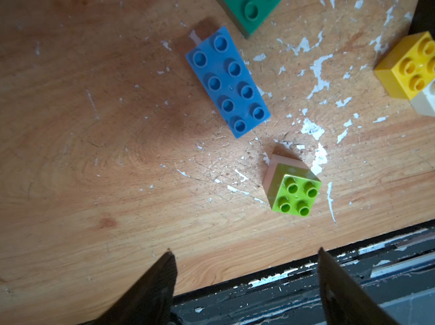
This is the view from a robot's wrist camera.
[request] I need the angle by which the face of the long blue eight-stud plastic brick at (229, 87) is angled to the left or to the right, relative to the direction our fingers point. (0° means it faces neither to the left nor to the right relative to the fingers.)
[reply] Right by 4°.
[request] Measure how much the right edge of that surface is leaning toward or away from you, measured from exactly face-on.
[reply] 0°.
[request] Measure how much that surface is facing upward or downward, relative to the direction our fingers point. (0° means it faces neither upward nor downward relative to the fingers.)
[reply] Up by 5°.
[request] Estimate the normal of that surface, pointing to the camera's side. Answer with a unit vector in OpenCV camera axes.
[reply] [-0.06, 0.40, -0.91]
